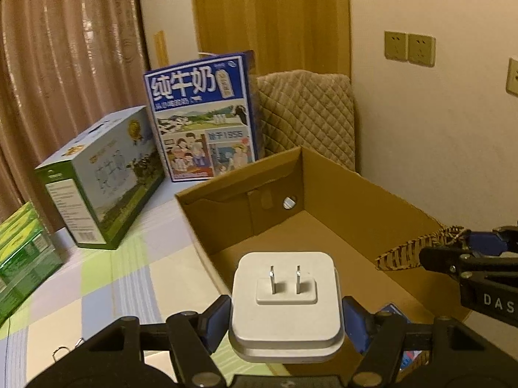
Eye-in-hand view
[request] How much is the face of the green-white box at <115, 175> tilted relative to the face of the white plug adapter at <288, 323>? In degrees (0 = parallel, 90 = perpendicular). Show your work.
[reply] Normal (right, down, forward): [0.98, -0.02, -0.20]
Other normal: [-0.09, -0.78, -0.62]
Result: 87 deg
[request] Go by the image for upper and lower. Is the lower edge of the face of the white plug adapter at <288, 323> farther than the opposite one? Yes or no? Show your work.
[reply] Normal (right, down, forward): [-0.09, -0.78, -0.62]
Result: no
